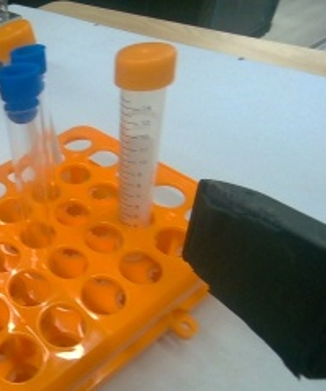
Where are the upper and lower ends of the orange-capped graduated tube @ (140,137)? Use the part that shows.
(146,42) and (133,225)

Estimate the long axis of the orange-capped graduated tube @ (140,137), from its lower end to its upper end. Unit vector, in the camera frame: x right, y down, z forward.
(0.09, -0.74, -0.66)

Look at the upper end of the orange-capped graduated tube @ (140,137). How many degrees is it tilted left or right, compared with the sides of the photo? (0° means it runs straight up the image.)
Right by 4 degrees.

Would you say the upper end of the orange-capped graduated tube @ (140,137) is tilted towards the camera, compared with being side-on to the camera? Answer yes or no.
Yes.

